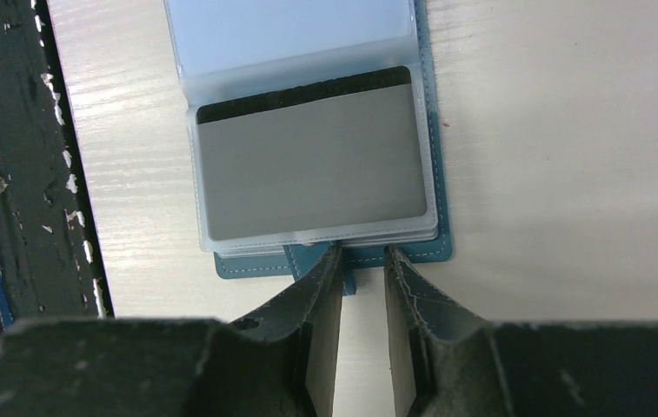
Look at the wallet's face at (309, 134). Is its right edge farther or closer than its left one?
closer
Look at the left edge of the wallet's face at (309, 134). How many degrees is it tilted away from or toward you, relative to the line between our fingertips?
away by 11 degrees
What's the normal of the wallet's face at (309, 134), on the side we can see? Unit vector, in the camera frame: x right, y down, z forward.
x=-0.29, y=0.13, z=-0.95
